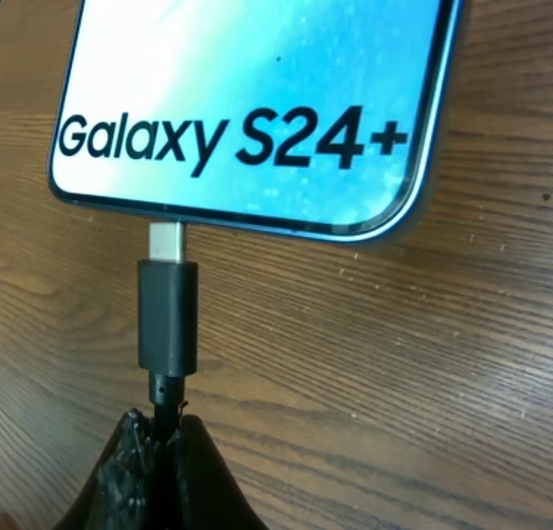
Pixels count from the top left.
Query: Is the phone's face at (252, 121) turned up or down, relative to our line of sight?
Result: Up
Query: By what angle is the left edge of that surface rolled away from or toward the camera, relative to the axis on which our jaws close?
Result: 33° away from the camera
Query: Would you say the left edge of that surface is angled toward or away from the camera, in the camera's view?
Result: Away from the camera
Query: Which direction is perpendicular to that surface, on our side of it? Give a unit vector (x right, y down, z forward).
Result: x=-0.36, y=-0.10, z=-0.93
